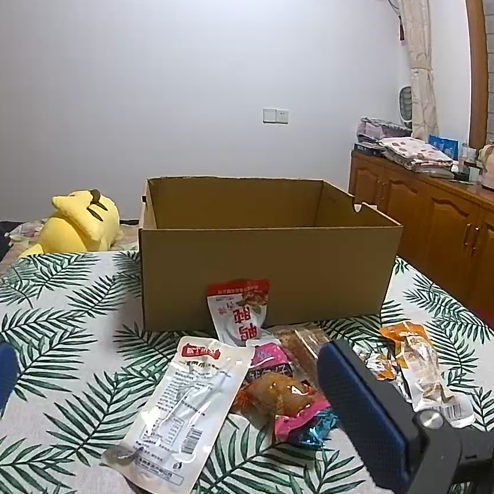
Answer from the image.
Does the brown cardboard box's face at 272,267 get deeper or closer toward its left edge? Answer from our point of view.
closer
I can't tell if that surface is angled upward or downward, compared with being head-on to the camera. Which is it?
down
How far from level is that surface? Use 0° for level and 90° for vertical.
87°
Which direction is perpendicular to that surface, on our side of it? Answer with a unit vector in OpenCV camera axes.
x=0.24, y=0.43, z=-0.87
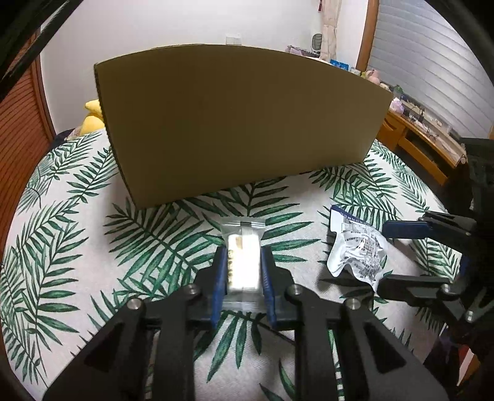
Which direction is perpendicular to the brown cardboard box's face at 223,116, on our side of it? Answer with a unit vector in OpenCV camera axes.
x=0.40, y=0.73, z=-0.55
